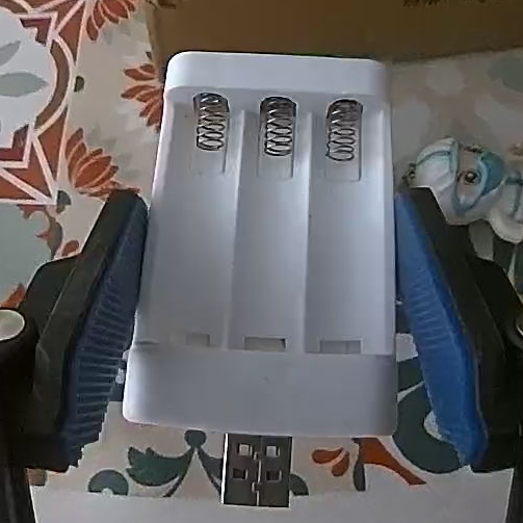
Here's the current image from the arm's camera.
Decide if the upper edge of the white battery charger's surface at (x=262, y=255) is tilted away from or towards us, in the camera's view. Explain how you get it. Normal (right, down, forward): [0.06, -0.17, -0.98]
Result: Away from us.
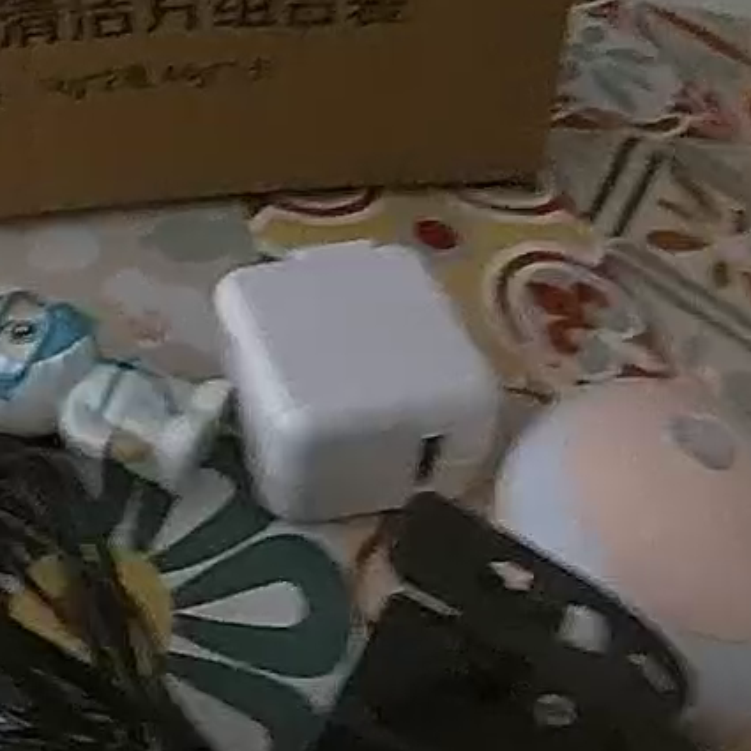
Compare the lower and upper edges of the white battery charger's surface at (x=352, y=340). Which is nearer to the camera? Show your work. Normal (right, down, forward): [0.12, -0.68, -0.72]
Result: The lower edge.
